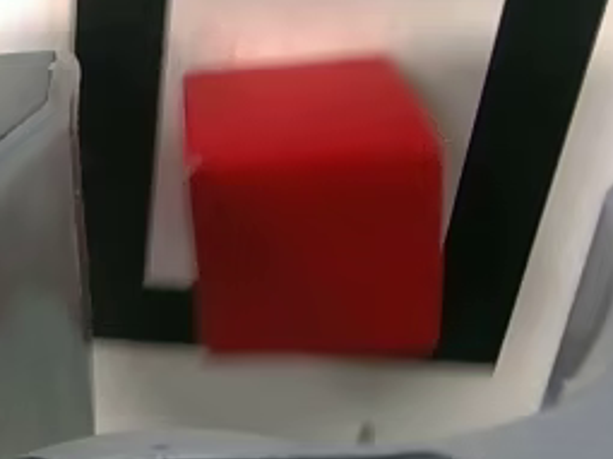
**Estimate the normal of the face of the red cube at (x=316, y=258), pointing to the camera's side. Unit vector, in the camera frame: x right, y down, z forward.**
x=0.15, y=0.56, z=-0.81

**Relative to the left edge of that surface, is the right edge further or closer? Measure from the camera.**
further

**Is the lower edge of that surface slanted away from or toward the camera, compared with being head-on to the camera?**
away

